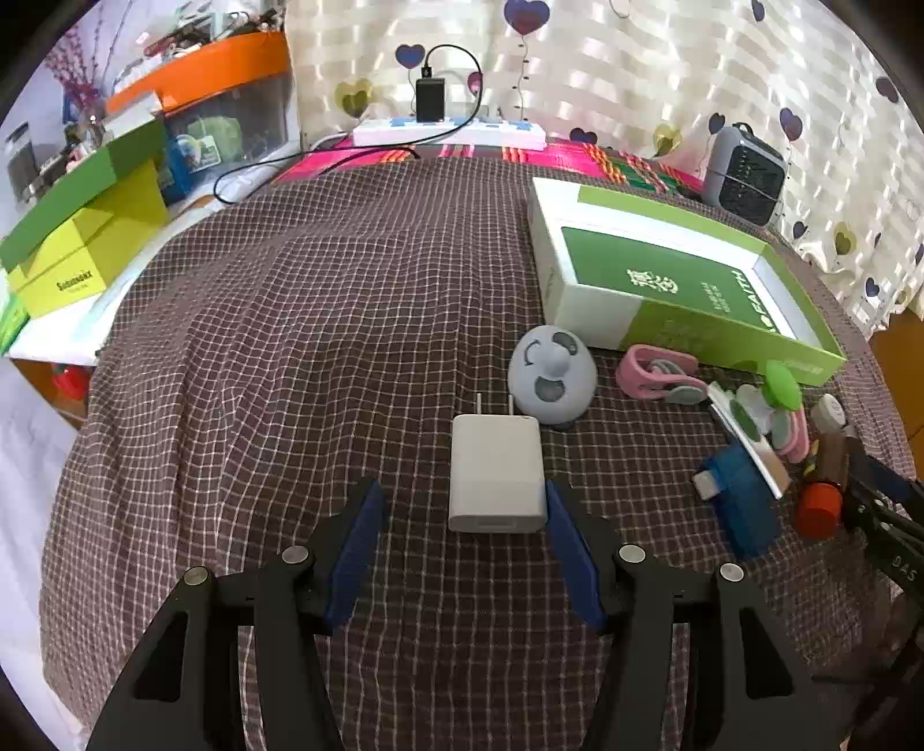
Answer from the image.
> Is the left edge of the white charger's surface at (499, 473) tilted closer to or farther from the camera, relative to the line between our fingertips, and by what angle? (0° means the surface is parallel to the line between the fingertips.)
0°
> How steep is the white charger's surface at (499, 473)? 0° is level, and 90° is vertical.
3°
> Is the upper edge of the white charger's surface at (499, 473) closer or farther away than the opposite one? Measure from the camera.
farther away
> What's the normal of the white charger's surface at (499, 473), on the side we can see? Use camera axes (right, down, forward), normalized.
(0.01, -0.64, -0.77)
